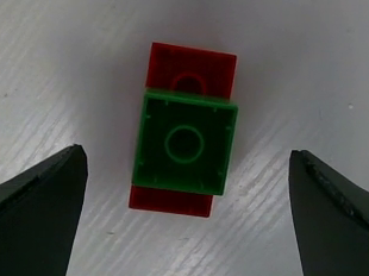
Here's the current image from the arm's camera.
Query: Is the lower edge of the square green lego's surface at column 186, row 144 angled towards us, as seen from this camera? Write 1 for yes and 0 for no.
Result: 0
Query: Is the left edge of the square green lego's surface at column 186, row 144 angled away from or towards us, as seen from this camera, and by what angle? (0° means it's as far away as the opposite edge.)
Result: 4 deg towards us.
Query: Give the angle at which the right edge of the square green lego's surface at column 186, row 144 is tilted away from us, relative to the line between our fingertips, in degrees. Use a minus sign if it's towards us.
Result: 6
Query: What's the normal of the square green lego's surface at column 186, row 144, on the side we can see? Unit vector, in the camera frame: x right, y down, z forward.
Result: x=0.06, y=0.26, z=-0.96
